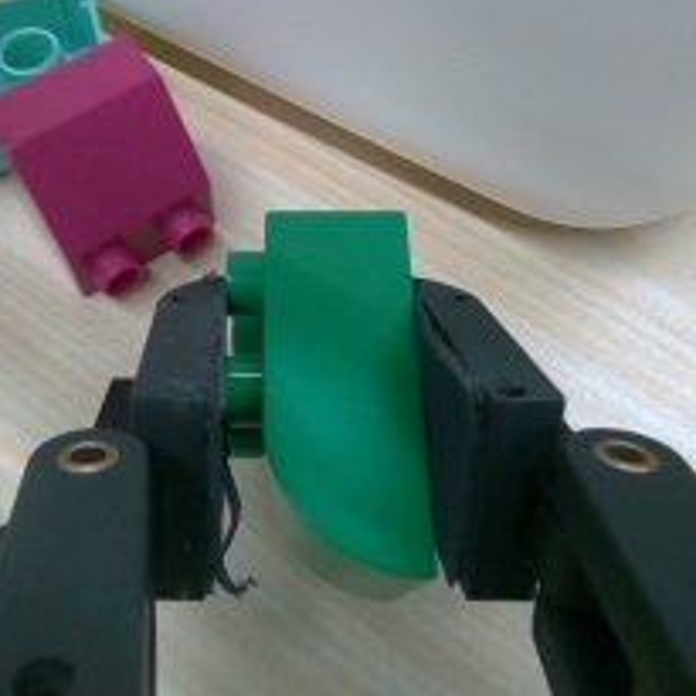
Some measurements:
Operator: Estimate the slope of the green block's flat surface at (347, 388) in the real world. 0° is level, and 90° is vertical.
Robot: 4 degrees
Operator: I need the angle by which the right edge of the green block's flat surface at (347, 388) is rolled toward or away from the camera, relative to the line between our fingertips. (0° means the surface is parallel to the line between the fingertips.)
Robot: 5 degrees toward
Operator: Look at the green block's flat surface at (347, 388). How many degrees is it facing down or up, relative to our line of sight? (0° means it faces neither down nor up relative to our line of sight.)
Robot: 22 degrees up
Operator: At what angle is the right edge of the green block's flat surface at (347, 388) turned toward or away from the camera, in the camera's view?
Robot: 3 degrees away
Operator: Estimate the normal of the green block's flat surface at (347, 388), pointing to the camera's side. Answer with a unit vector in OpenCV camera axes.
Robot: [0.05, -0.43, -0.90]
